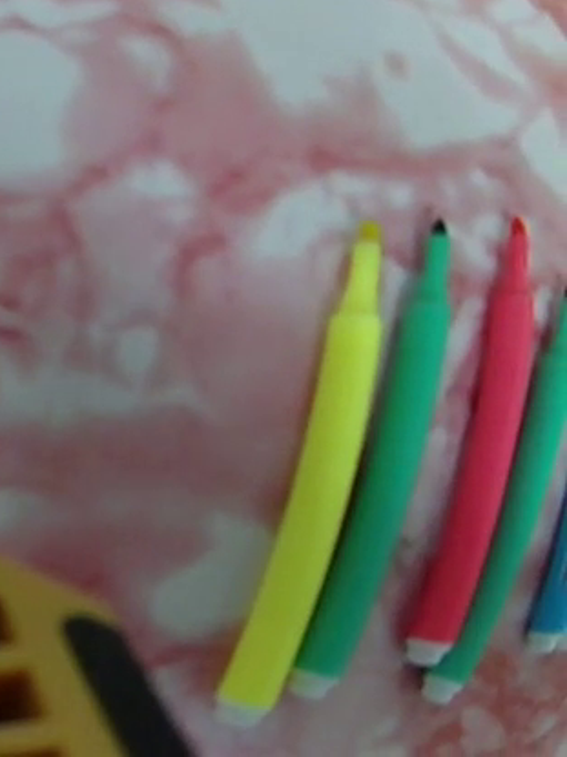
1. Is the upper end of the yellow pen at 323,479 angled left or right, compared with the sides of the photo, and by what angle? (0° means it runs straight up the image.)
Right by 15°.
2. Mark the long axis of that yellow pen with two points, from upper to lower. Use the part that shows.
366,222 and 234,722
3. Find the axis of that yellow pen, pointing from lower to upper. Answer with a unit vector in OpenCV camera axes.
[0.18, -0.96, 0.20]
